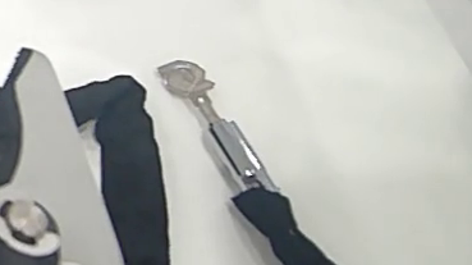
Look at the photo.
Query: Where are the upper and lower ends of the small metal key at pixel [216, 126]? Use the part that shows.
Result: [174, 59] and [260, 197]
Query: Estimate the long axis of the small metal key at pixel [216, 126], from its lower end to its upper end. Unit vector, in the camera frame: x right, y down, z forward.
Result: [-0.41, -0.82, 0.41]
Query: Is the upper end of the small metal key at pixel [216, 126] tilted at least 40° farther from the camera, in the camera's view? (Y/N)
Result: N
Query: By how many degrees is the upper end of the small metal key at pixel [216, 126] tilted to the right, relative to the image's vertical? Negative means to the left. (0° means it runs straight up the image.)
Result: -32
